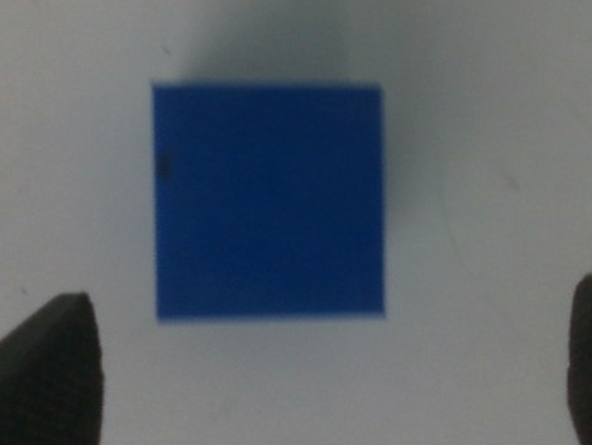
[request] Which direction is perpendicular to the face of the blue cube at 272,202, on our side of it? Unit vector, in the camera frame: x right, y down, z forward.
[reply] [0.05, 0.07, -1.00]
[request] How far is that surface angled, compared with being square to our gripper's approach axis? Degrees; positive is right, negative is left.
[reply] 5
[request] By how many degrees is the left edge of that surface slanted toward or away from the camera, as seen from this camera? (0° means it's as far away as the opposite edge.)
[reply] Toward by 1 deg
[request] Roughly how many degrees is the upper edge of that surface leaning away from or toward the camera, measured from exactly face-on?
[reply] Toward by 2 deg
